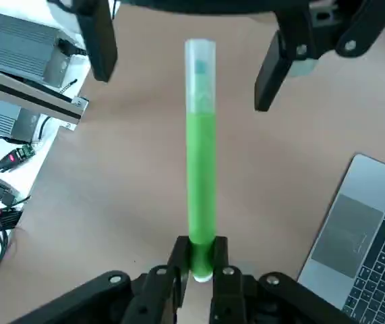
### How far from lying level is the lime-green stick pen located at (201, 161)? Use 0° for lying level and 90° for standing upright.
16°

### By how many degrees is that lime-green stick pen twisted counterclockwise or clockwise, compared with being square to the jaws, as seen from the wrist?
0°

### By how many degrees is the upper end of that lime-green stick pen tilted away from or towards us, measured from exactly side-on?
14° towards us

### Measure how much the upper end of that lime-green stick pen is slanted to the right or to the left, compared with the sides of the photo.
1° to the left

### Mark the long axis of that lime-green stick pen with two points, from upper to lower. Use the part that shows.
(199, 39) and (202, 281)

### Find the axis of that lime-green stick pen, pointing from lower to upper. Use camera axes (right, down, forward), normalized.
(-0.02, -0.98, -0.21)

